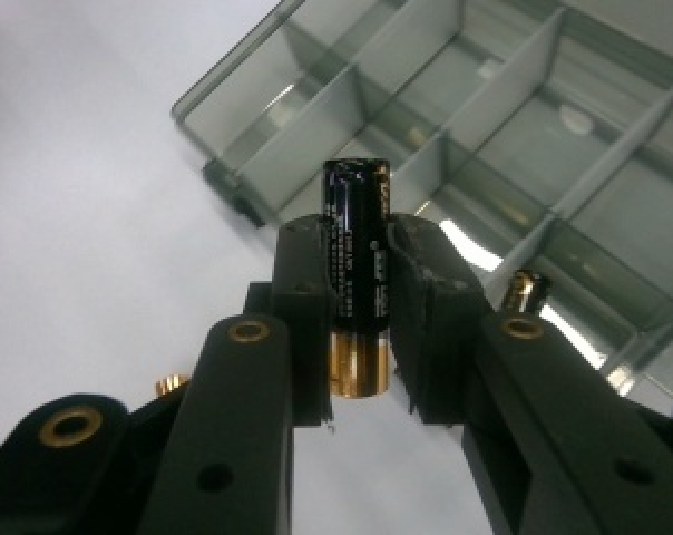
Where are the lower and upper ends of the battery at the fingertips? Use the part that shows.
x=362, y=395 and x=359, y=158
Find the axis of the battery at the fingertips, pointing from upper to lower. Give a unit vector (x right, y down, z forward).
x=0.03, y=0.97, z=0.25
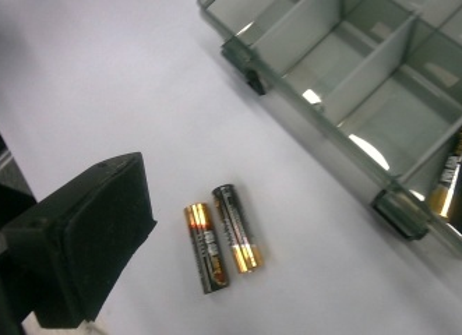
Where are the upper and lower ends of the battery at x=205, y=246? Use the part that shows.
x=195, y=203 and x=216, y=290
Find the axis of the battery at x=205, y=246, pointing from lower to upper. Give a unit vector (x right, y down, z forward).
x=-0.25, y=-0.89, z=0.37
